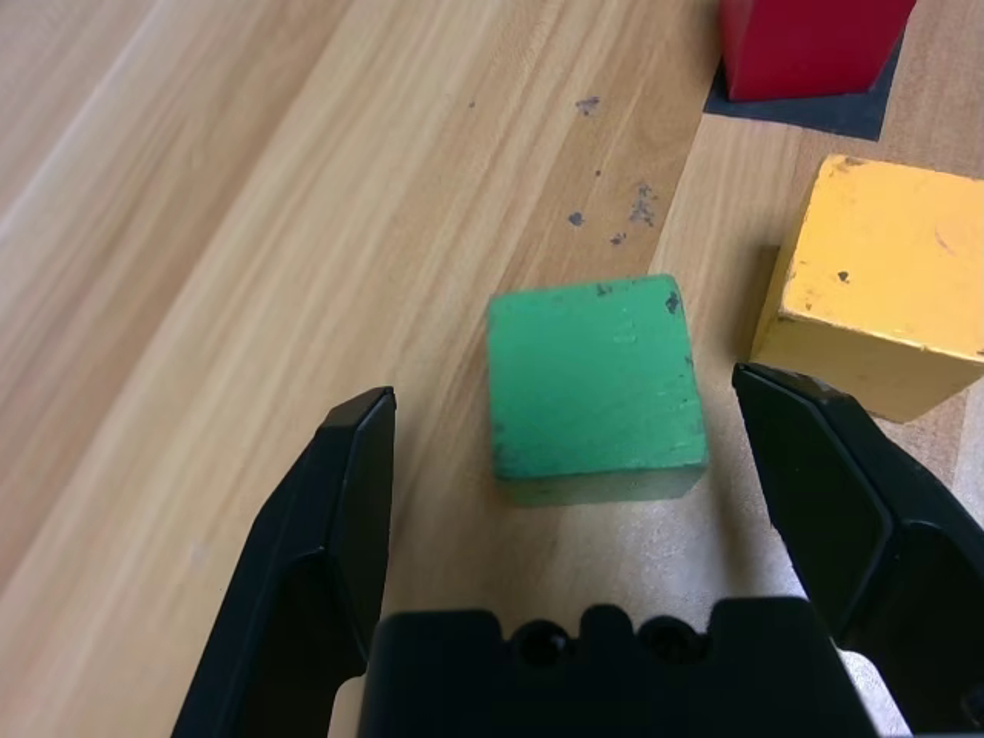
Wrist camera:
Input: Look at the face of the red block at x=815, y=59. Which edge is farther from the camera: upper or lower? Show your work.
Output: Normal (right, down, forward): [-0.09, 0.95, -0.31]
Result: lower
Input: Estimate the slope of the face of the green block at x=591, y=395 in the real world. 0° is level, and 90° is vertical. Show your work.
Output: Normal (right, down, forward): [-0.18, -0.28, -0.94]
Up: [-0.15, -0.37, -0.92]
Result: 5 deg
